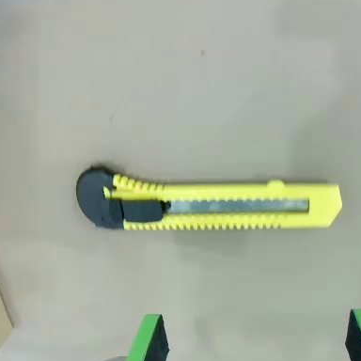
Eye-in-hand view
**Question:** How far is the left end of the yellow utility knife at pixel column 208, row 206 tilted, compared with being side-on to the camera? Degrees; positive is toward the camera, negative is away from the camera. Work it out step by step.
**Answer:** Ends: left column 75, row 205; right column 341, row 209
Axis, right to left (right, down, forward): x=-0.98, y=-0.01, z=0.17
Result: -6

